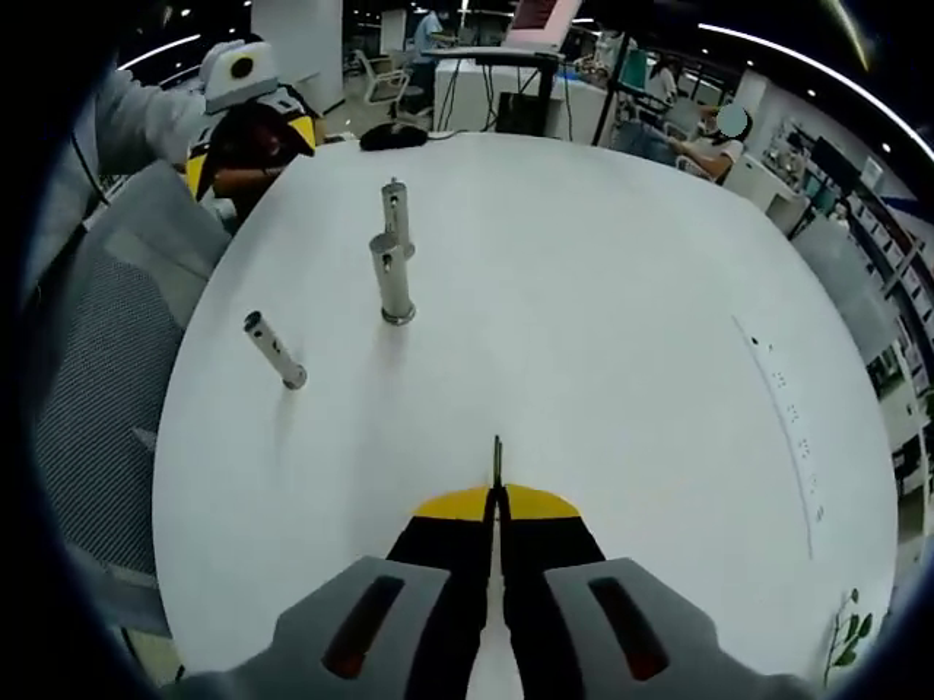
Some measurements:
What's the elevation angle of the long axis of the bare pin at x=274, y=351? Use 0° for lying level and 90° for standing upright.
89°

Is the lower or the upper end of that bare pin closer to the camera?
the upper end

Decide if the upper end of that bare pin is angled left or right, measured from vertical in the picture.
left

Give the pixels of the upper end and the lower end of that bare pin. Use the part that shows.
x=248, y=315 and x=302, y=386

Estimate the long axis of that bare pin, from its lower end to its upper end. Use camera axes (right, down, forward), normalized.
x=0.03, y=-0.55, z=-0.83

